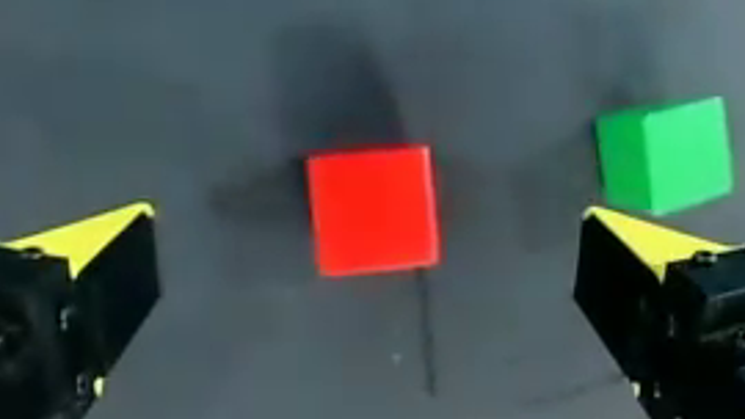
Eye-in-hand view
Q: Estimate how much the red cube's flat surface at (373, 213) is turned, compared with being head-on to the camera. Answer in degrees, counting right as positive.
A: 5
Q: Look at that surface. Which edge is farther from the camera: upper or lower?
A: The lower edge
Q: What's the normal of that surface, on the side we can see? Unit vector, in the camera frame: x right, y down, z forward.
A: [0.08, 0.18, -0.98]
